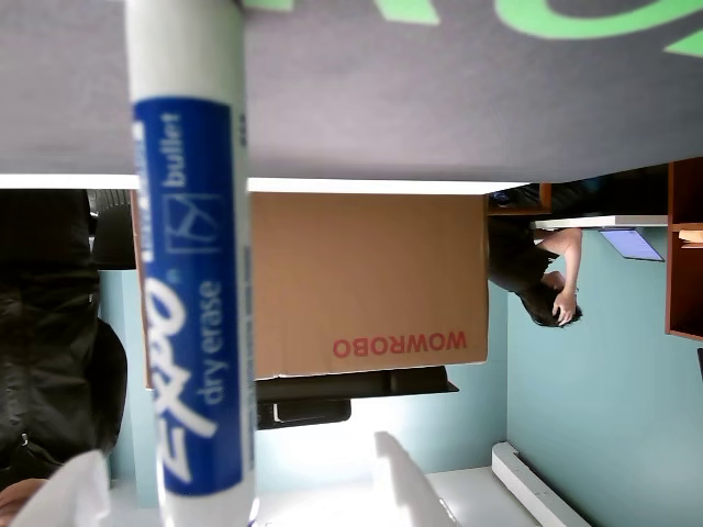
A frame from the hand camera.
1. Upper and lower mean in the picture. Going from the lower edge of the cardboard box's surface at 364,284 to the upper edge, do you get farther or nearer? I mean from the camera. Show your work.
Normal (right, down, forward): x=0.17, y=0.11, z=-0.98
Result: nearer
